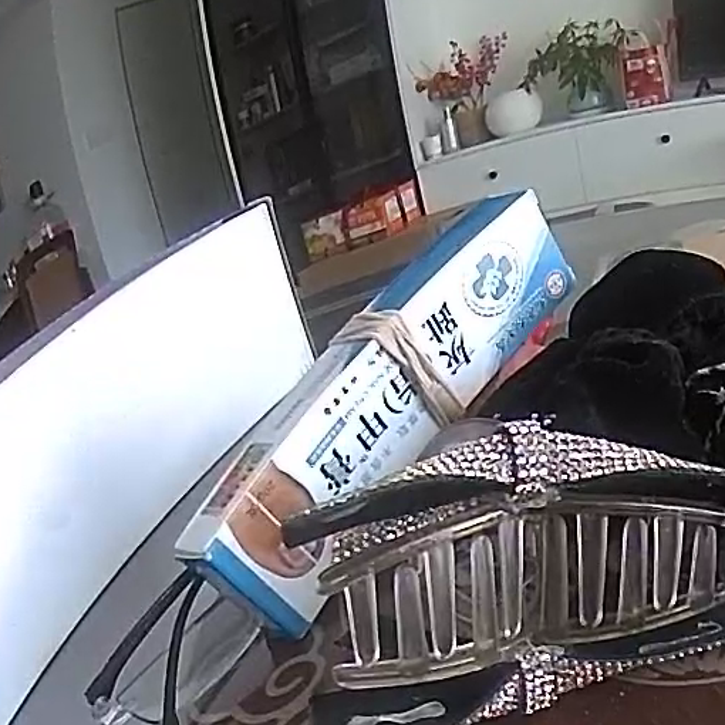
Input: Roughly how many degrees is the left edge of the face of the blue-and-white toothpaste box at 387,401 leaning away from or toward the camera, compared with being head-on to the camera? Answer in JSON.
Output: {"direction": "toward", "degrees": 35}
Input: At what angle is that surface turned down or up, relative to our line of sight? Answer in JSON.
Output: {"direction": "none", "degrees": 0}
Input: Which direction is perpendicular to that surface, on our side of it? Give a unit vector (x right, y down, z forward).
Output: (0.55, -0.04, -0.84)
